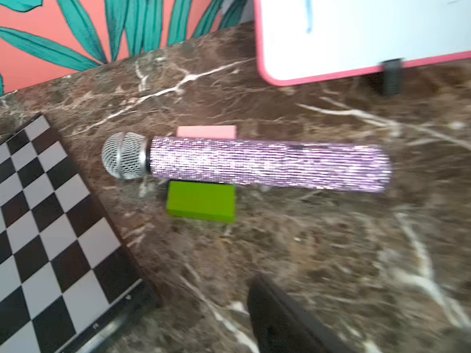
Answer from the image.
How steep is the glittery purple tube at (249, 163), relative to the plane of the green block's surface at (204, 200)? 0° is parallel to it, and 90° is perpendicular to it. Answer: 1 degree
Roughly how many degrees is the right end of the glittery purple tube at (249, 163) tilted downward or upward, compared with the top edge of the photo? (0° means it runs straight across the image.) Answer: downward by 3 degrees
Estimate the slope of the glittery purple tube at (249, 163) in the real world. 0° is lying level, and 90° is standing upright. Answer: 1 degree
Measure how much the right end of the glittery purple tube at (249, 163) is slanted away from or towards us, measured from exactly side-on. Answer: away from us by 2 degrees
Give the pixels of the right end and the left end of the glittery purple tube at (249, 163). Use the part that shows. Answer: (390, 170) and (149, 157)
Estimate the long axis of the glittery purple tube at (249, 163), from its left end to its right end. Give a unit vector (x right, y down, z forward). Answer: (1.00, 0.05, 0.00)
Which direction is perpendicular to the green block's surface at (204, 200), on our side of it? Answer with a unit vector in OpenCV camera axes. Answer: (0.00, -0.46, -0.89)
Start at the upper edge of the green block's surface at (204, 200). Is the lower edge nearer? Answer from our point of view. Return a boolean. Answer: true
